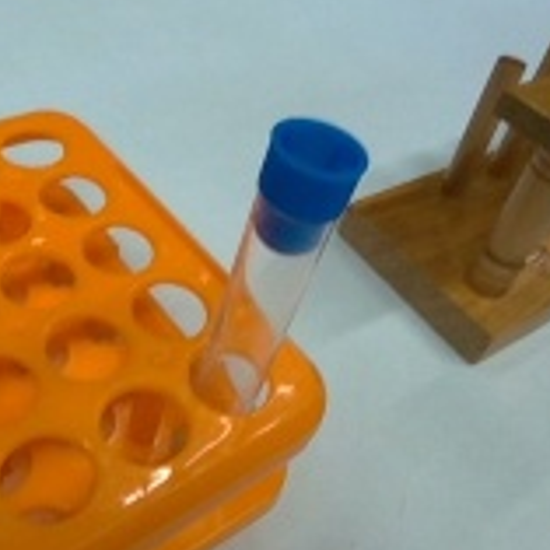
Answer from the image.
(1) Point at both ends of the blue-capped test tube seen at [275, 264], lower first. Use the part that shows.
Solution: [216, 407] and [332, 125]
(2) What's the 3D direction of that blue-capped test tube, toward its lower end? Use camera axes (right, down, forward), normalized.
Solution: x=-0.28, y=0.65, z=0.70
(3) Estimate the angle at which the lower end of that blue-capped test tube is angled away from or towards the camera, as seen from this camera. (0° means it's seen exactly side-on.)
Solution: Away from the camera by 46 degrees
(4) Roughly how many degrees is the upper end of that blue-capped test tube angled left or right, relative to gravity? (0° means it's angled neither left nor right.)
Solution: Right by 2 degrees
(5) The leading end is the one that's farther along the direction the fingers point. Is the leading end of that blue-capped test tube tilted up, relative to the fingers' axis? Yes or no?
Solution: No
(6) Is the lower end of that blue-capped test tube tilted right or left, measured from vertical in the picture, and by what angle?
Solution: Left by 22 degrees
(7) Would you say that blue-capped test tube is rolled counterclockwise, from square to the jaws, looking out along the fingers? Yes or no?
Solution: No
